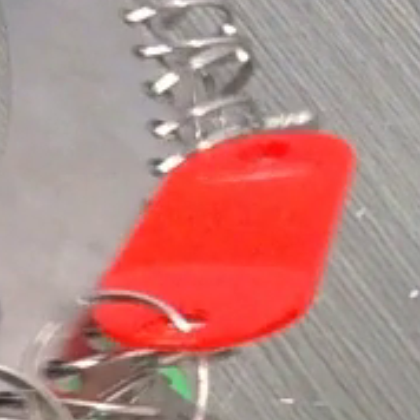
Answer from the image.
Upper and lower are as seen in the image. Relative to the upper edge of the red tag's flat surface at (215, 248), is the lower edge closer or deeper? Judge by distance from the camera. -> closer
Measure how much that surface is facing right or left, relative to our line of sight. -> 9° left
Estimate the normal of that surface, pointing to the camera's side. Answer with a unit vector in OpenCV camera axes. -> (-0.11, -0.80, -0.59)
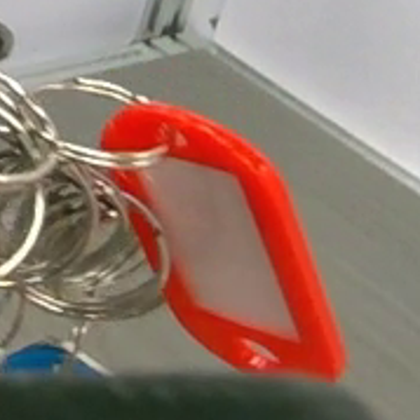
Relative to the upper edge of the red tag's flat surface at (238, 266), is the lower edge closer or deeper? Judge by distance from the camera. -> deeper
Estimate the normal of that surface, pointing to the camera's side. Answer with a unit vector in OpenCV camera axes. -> (-0.43, 0.73, -0.54)
